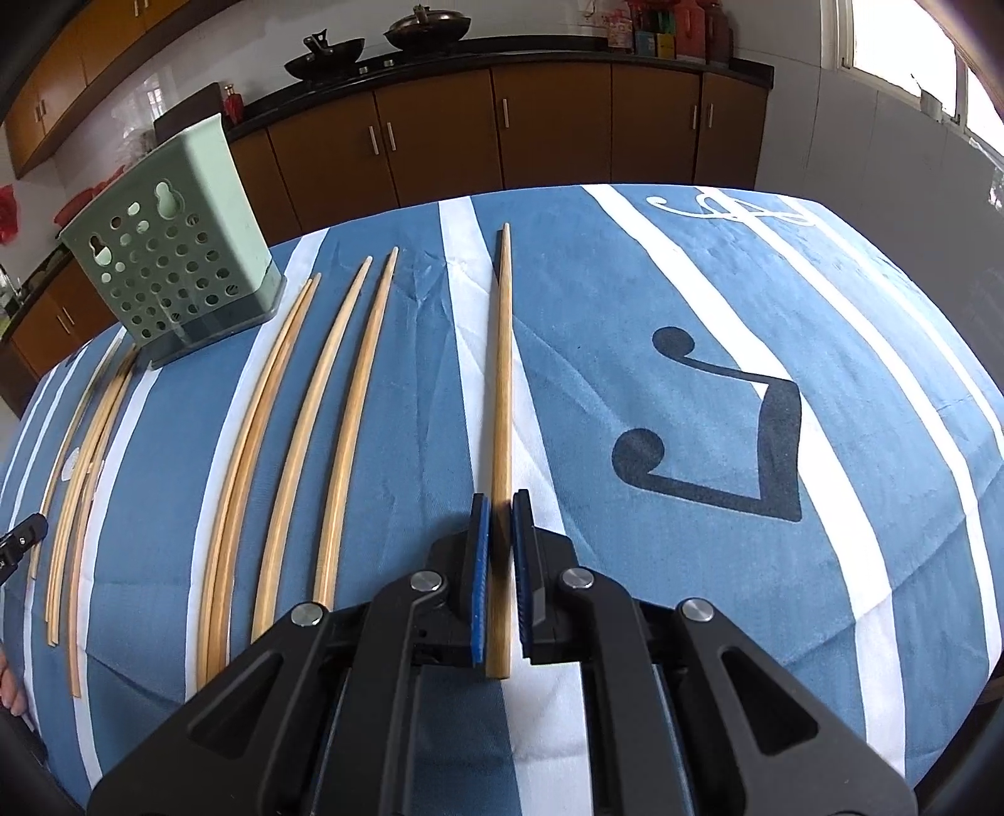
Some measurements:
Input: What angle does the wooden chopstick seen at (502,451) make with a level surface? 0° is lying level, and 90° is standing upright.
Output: 1 deg.
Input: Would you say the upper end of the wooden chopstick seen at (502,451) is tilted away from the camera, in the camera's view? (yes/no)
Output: Yes.
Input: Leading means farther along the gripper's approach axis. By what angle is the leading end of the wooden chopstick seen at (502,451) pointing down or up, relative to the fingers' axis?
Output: Up by 37 deg.
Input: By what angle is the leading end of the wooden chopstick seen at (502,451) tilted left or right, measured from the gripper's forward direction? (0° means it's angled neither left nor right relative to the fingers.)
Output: Right by 1 deg.
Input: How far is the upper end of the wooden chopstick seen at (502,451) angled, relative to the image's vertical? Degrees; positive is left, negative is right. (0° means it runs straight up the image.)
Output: -1
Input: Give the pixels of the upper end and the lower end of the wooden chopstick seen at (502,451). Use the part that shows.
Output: (506,223) and (497,678)
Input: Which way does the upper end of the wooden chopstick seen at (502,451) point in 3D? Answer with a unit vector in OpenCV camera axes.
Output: (0.02, -0.78, 0.62)
